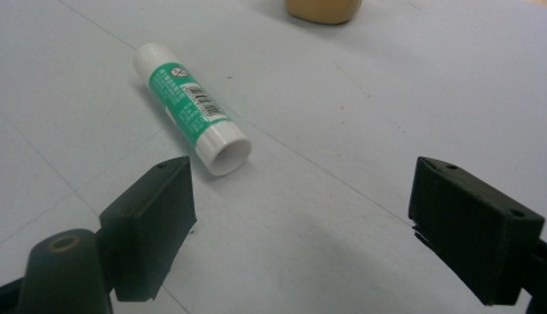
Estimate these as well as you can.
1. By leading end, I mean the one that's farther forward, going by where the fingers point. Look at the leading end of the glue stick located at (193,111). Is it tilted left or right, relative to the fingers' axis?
left
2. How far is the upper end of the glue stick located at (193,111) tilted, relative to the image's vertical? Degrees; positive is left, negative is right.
39
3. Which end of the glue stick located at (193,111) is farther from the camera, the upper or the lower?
upper
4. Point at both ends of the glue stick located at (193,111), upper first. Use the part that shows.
(141,47) and (238,166)
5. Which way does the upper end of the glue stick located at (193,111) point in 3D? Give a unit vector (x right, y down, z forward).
[-0.62, -0.69, 0.39]
